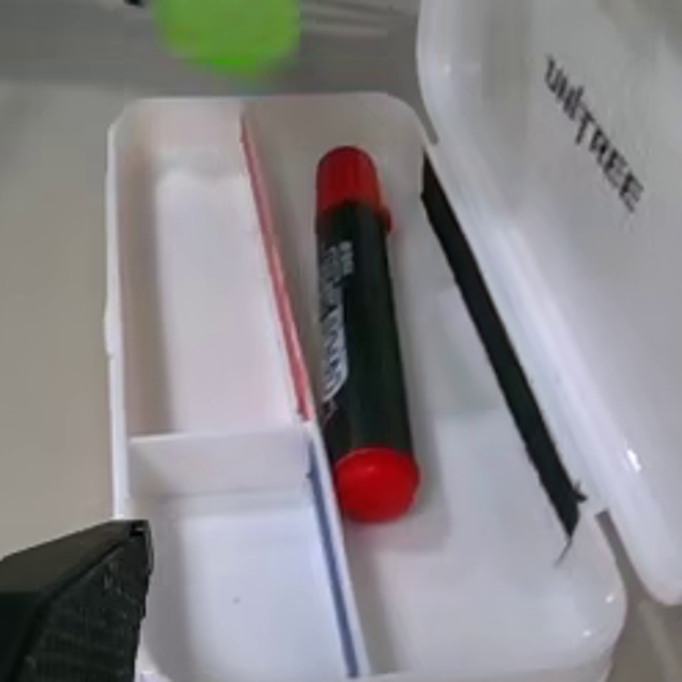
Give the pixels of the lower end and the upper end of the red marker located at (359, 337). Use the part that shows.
(375, 522) and (344, 147)

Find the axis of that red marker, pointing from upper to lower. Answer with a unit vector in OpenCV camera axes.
x=0.04, y=0.63, z=-0.77

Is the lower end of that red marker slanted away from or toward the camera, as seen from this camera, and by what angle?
toward by 53°

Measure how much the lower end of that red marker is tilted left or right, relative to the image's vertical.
right by 5°

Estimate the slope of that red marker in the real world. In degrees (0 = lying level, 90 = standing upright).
0°

